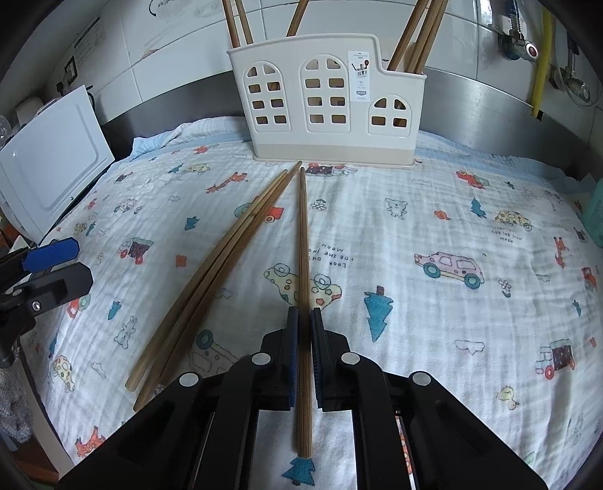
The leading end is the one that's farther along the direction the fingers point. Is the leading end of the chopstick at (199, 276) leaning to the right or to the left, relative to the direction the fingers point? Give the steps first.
Ends: upper (285, 170); lower (128, 390)
Axis, lower to upper (right, down, forward): x=0.40, y=-0.71, z=0.58
Fingers: x=0.00, y=-0.21, z=0.98
Result: To the right.
